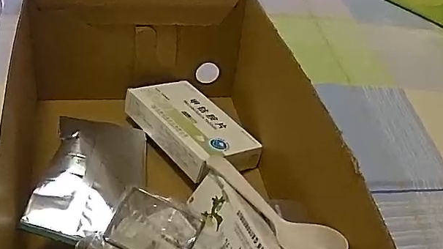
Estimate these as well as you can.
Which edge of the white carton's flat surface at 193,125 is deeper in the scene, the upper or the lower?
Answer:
upper
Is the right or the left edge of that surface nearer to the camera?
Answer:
left
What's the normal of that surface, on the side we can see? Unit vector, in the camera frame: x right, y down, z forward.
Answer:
(0.24, -0.83, -0.51)
